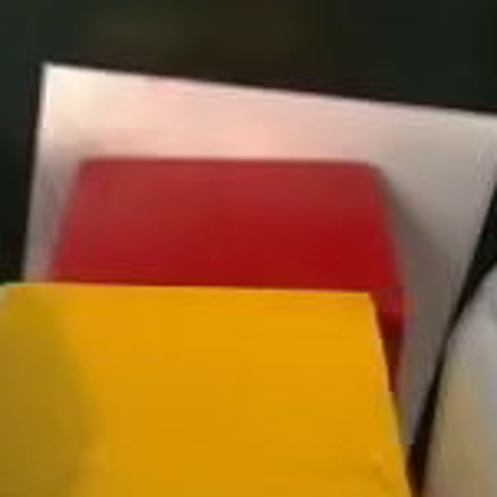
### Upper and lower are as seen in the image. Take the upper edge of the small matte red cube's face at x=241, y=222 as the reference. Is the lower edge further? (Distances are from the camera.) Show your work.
Normal (right, down, forward): [0.06, -0.90, -0.43]
Result: no

